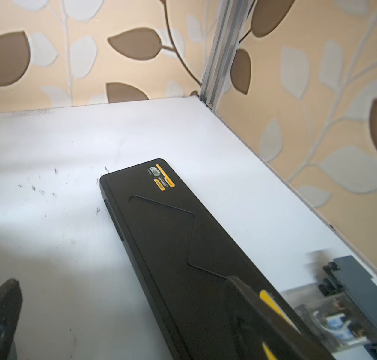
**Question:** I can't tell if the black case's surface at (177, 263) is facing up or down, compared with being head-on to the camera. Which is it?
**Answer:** Up.

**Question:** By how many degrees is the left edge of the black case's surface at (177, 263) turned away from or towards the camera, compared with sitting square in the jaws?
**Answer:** Away by 1 degree.

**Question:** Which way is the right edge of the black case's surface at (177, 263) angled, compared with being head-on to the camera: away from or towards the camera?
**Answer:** Away.

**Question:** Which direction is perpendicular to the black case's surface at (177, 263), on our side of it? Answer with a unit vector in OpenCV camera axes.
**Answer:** (0.22, -0.72, -0.66)

